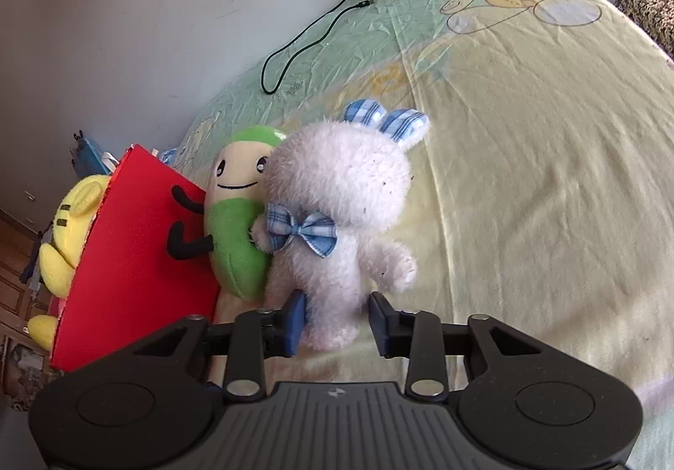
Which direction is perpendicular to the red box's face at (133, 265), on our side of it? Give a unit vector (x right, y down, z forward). (0.82, -0.17, -0.55)
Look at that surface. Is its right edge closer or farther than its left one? farther
